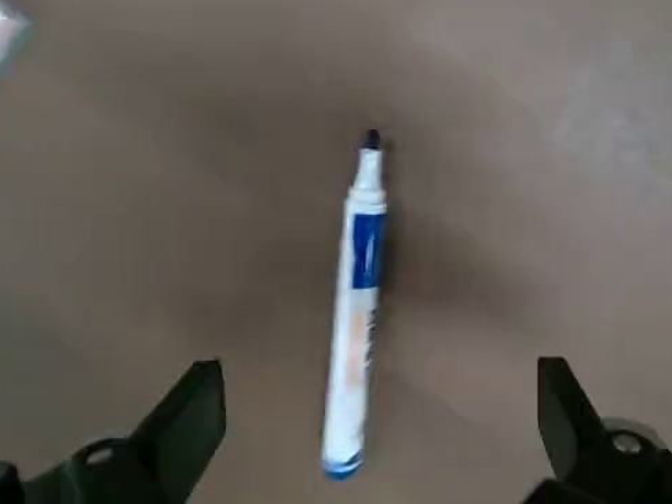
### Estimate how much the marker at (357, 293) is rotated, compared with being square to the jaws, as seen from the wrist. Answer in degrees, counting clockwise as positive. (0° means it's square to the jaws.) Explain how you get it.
Ends: lower (340, 478); upper (372, 129)
Axis, upper to lower (right, down, forward): [-0.07, 0.96, 0.28]
Fingers: [0.15, -0.25, 0.96]
Result: 6

